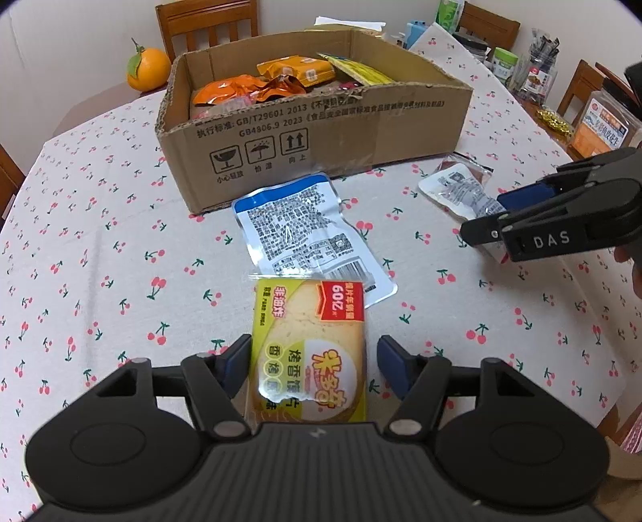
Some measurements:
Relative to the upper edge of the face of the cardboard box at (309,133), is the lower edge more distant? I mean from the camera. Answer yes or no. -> Yes
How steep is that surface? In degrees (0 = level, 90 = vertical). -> 90°
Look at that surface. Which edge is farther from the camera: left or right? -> Right
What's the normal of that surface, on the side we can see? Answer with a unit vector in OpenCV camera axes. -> [0.36, 0.78, -0.51]
